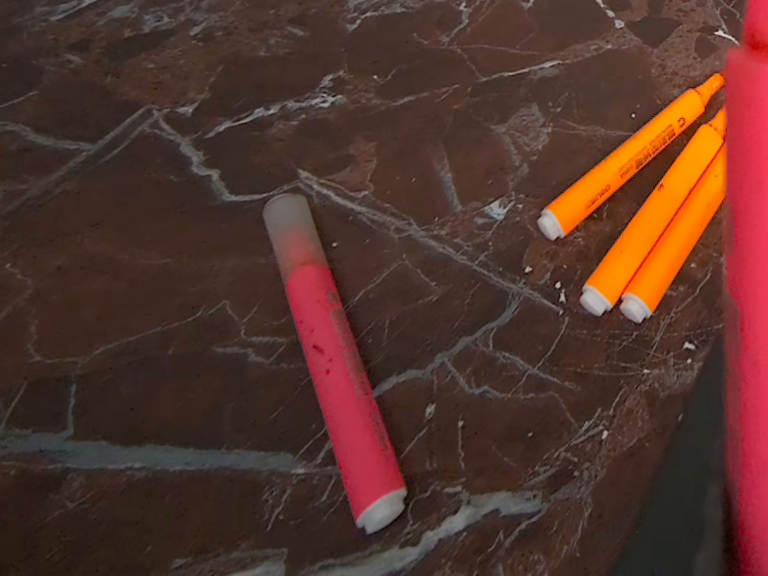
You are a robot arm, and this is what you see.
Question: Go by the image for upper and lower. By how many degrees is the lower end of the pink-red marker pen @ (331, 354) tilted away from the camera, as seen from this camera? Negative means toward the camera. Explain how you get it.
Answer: Ends: lower (384, 527); upper (281, 194)
Axis, upper to lower (right, down, forward): (0.35, 0.82, -0.45)
Result: -26

